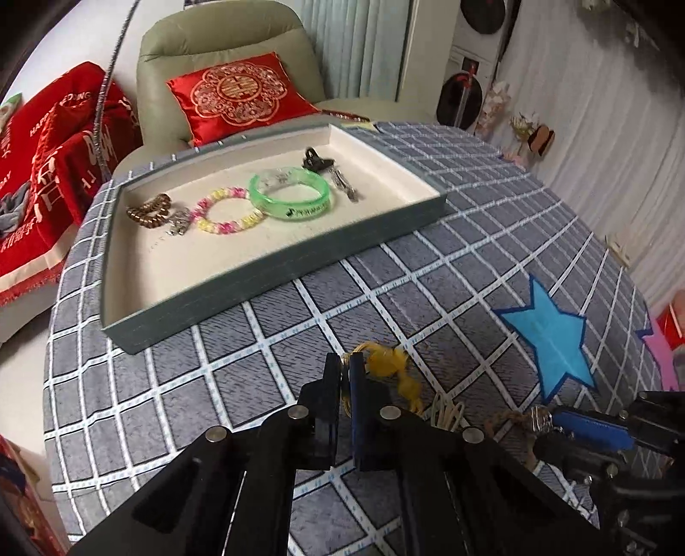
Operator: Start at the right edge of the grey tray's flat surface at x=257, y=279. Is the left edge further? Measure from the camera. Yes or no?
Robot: No.
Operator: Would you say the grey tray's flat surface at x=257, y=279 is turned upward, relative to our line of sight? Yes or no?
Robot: No.
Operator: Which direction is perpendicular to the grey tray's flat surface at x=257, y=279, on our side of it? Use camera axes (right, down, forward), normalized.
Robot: [0.54, 0.69, -0.48]
